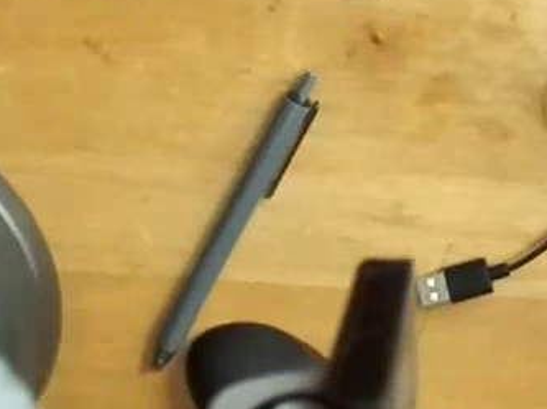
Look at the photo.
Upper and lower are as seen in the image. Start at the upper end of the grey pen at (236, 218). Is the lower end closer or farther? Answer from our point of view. Farther.
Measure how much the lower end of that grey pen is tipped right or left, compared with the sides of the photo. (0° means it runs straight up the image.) Left by 30 degrees.
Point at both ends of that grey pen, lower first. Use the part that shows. (151, 366) and (317, 76)
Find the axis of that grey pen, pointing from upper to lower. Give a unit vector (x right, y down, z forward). x=-0.46, y=0.81, z=0.37
